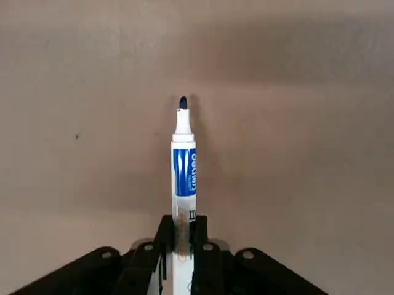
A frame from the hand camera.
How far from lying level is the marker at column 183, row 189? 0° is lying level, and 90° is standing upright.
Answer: 21°.
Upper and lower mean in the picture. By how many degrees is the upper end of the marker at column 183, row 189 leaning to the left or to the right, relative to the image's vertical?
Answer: 0°.
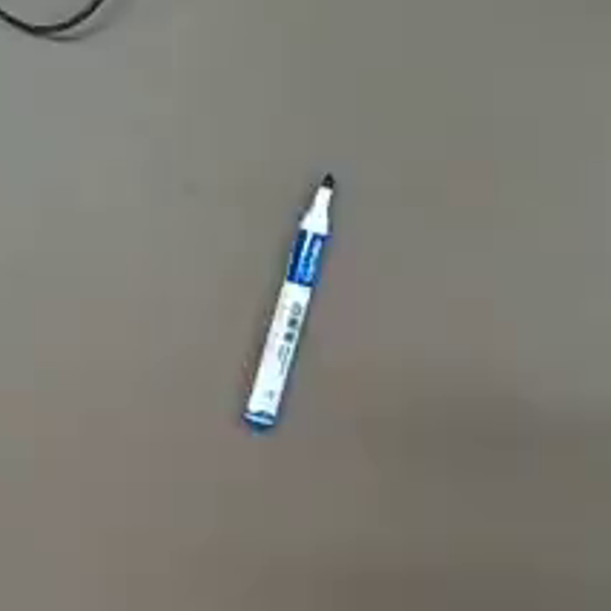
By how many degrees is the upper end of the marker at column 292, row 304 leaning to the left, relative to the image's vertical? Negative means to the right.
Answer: -16
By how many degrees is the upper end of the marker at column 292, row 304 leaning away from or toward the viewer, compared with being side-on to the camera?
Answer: Away from the viewer by 1°.
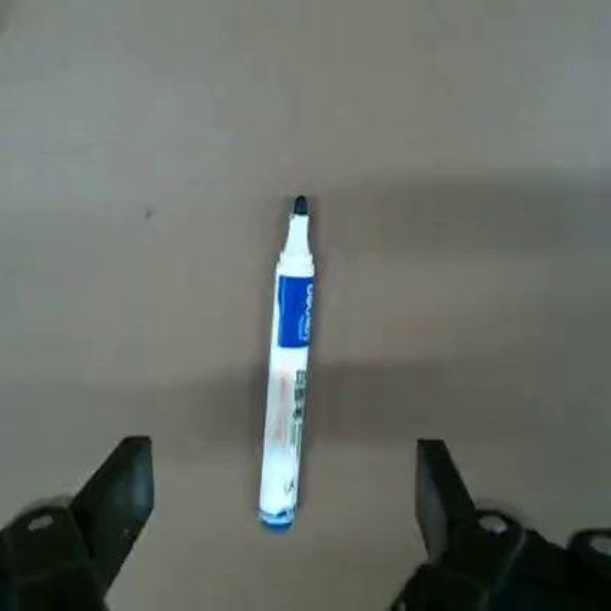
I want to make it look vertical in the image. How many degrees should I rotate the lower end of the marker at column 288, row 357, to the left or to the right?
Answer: Turn it to the right by 4°.
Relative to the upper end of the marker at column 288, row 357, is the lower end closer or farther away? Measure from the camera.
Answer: Farther away.
